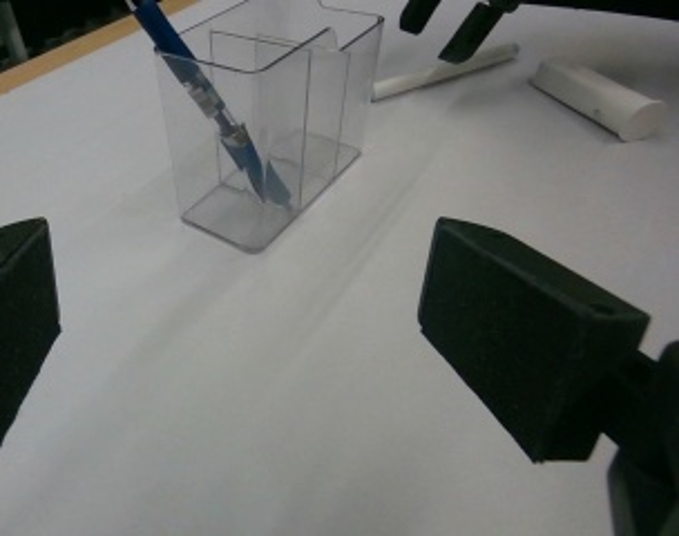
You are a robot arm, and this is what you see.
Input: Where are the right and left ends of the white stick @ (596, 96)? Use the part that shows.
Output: (658, 128) and (539, 66)
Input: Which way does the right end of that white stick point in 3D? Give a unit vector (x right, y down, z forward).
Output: x=0.37, y=0.67, z=-0.64
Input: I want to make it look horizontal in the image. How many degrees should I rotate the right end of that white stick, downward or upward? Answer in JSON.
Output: {"turn": "up", "degrees": 28}
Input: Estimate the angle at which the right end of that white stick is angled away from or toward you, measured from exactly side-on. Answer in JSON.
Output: {"direction": "toward", "degrees": 37}
